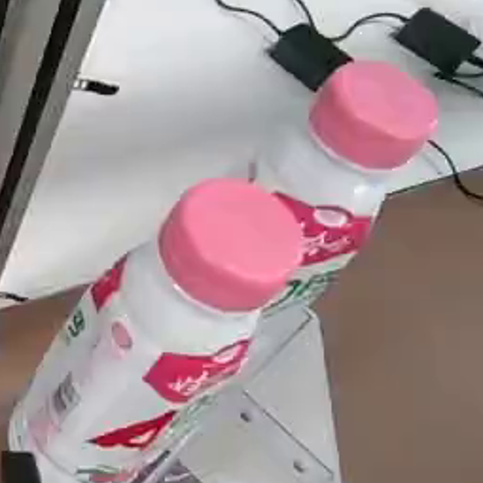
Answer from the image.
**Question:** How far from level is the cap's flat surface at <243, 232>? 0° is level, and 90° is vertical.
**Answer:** 2 degrees

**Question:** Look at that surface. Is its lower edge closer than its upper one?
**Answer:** yes

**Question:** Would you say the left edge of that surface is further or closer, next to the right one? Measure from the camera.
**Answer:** closer

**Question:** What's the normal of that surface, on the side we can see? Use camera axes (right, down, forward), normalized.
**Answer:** [0.44, -0.55, -0.71]

